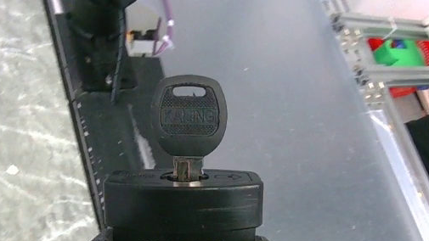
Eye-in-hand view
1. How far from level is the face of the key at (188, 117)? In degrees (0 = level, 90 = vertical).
33°
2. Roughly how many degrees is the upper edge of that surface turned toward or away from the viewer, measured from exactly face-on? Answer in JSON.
{"direction": "away", "degrees": 4}
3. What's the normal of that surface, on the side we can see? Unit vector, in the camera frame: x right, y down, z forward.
x=0.11, y=-0.06, z=-0.99
